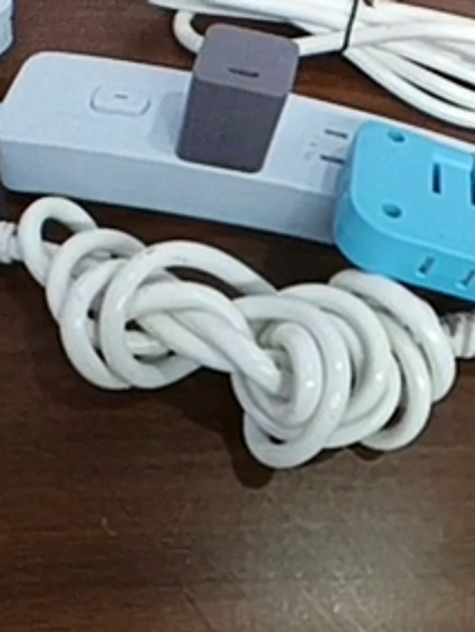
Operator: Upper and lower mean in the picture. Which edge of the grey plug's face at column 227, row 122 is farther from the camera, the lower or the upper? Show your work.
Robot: Normal (right, down, forward): (-0.11, 0.82, -0.57)
Result: lower
